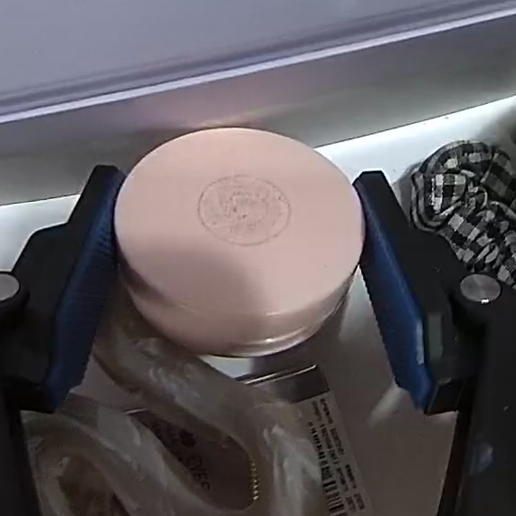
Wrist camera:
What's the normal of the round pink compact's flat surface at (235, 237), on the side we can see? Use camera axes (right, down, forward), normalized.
(0.07, -0.30, -0.95)
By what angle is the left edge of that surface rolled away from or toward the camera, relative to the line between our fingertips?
1 degree toward the camera
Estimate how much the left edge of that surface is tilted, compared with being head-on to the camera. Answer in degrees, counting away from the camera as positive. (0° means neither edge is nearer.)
-2
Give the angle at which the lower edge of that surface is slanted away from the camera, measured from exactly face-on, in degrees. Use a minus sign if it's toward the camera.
-19
